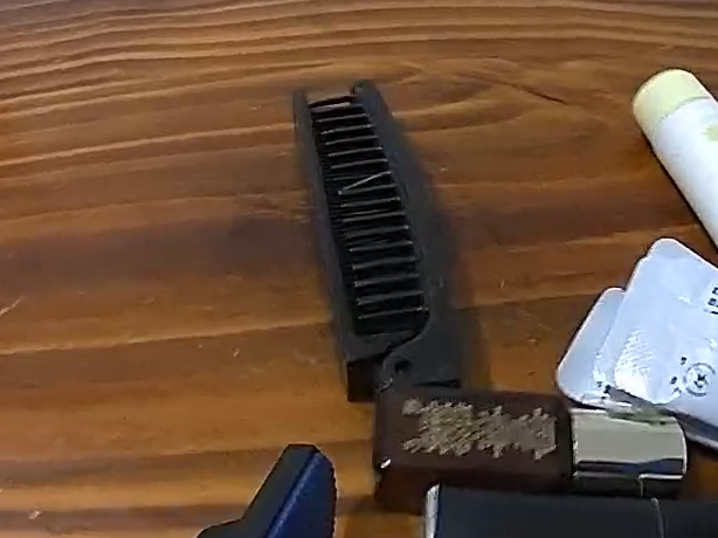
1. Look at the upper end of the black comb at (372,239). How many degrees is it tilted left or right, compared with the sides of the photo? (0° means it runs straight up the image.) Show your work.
Ends: upper (341,81); lower (409,397)
Result: Left by 12°.
